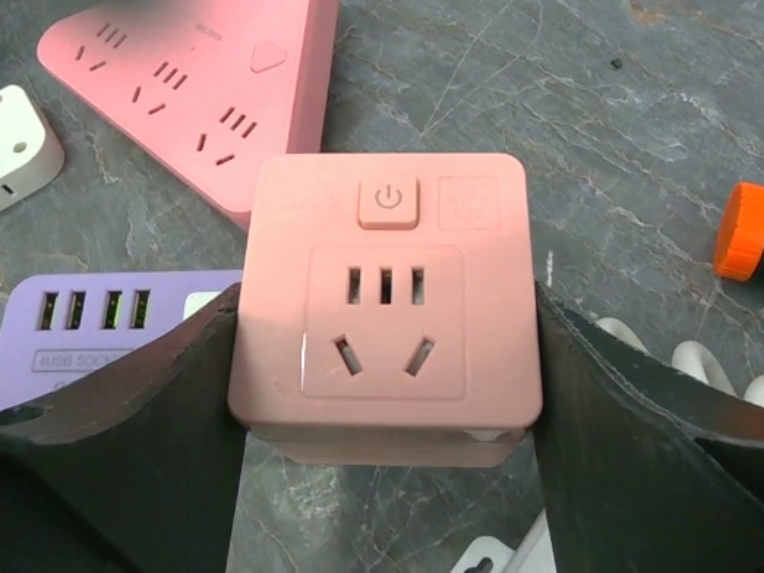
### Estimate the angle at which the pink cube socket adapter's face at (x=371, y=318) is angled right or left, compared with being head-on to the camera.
4 degrees left

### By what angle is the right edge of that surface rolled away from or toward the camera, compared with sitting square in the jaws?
2 degrees toward the camera

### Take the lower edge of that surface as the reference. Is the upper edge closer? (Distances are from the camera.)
No

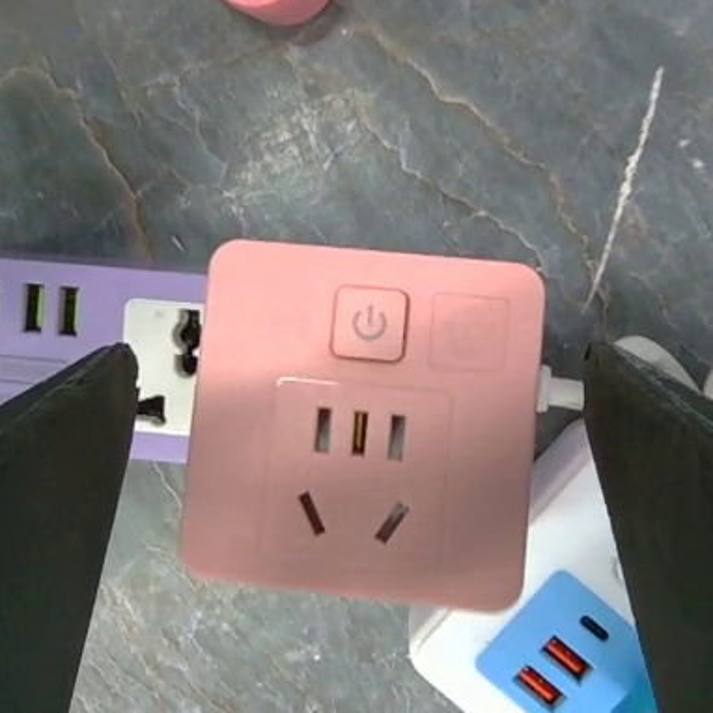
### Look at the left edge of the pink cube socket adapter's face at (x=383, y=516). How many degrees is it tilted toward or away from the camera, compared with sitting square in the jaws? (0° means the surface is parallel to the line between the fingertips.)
4 degrees away from the camera

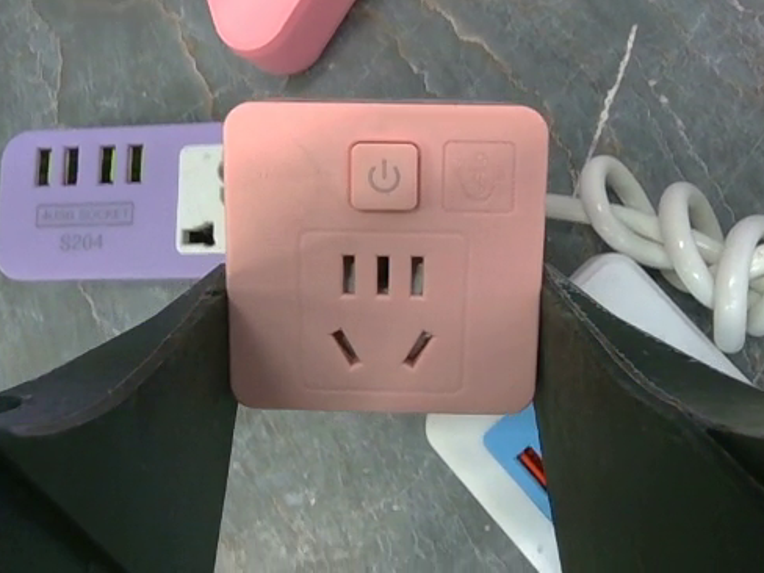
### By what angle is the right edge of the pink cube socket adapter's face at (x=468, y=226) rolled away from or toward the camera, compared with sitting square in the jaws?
0 degrees

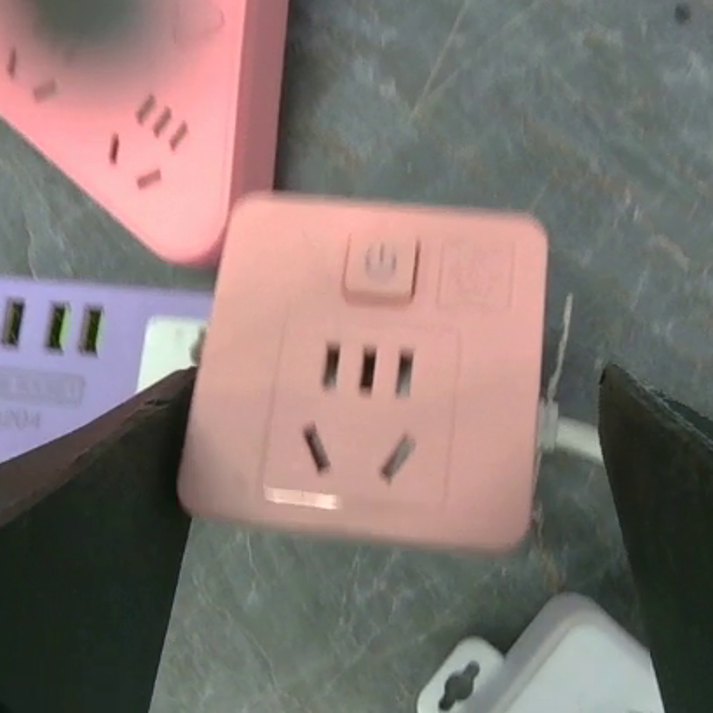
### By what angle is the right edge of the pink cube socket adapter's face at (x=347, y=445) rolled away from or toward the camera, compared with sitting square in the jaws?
3 degrees toward the camera

